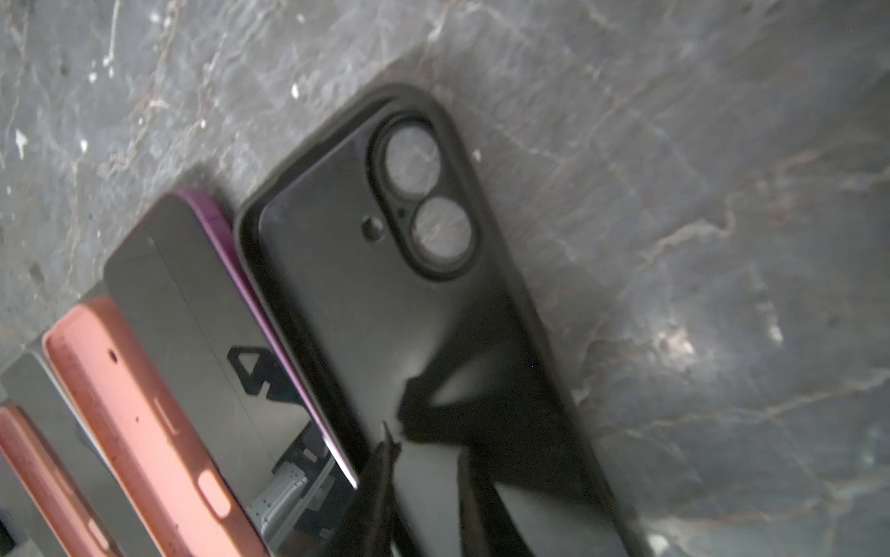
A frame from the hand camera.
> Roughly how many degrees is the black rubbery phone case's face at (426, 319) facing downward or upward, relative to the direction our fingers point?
upward by 10 degrees
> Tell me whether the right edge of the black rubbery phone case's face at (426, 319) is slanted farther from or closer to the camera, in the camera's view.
closer to the camera
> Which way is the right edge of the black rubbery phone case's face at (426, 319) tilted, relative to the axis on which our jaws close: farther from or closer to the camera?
closer to the camera
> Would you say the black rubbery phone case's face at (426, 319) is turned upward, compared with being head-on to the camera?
no
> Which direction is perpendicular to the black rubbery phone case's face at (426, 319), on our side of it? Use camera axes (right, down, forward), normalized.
x=-0.29, y=0.26, z=-0.92
